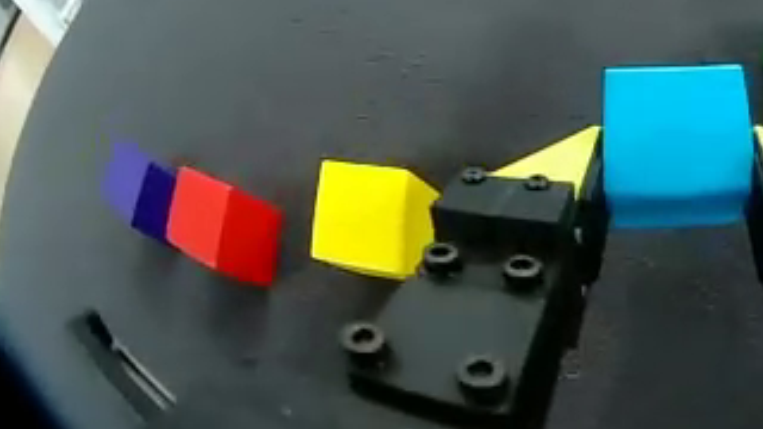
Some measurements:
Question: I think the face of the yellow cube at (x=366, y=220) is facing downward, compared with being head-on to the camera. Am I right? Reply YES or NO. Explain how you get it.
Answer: Normal (right, down, forward): [-0.44, -0.24, -0.87]
Result: NO

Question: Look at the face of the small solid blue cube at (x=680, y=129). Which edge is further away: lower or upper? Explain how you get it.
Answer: Normal (right, down, forward): [-0.43, -0.41, -0.80]
Result: the upper edge

